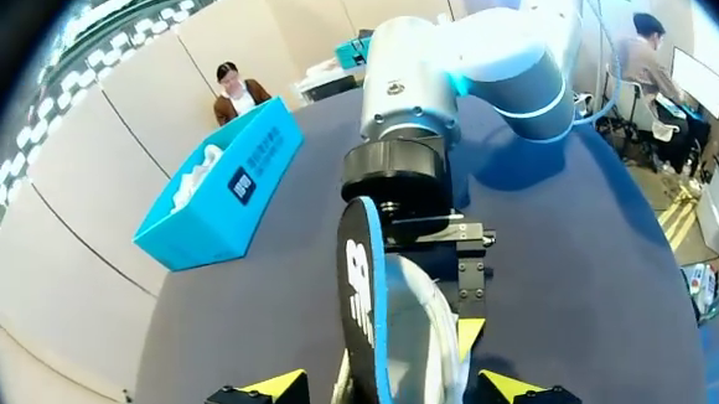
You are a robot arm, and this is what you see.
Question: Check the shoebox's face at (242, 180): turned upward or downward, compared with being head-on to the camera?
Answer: Upward

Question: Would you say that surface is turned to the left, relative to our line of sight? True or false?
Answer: False

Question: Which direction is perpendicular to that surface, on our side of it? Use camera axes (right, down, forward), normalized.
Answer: (0.92, -0.16, -0.36)

